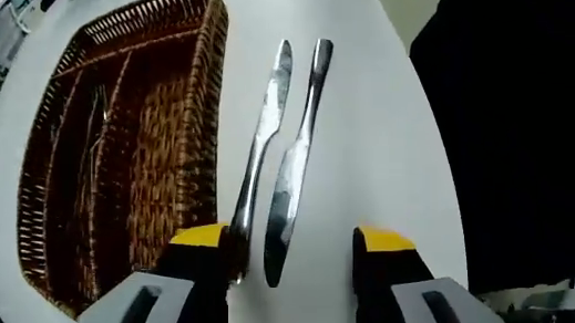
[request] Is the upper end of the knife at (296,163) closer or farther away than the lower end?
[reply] farther away
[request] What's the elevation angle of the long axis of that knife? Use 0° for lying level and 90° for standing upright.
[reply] 0 degrees
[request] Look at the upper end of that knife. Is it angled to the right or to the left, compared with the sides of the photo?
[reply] to the right
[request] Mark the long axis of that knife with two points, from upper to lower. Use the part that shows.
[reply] (326,40) and (264,285)
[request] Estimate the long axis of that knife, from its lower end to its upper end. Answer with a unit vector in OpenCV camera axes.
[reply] x=0.25, y=-0.93, z=0.26
